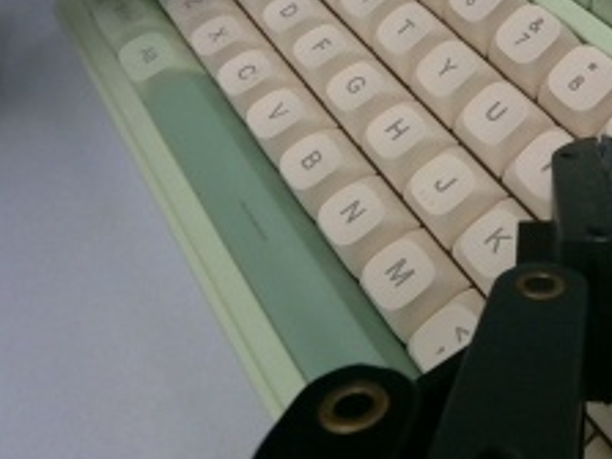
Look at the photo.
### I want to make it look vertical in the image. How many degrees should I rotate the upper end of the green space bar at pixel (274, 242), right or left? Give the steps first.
Ends: upper (162, 74); lower (380, 398)
Result: turn it right by 34 deg

